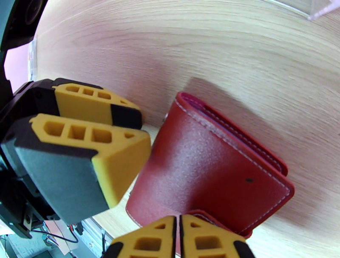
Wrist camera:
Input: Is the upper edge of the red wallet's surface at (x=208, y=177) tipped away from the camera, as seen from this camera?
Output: nope
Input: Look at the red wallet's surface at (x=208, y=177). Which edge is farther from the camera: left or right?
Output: the left edge
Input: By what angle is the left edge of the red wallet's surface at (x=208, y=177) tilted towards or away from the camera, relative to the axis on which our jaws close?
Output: away from the camera by 28°
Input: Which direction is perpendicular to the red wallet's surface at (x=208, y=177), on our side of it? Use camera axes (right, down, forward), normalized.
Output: x=-0.49, y=0.15, z=-0.86
